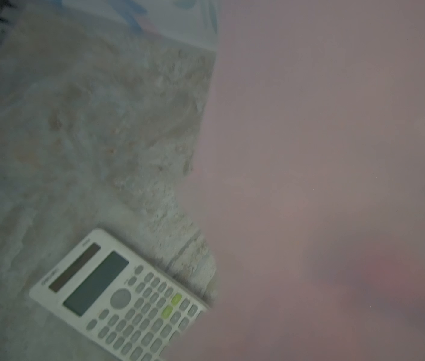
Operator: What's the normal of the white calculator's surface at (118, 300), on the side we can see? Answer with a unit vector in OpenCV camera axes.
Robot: (-0.02, -0.33, -0.94)
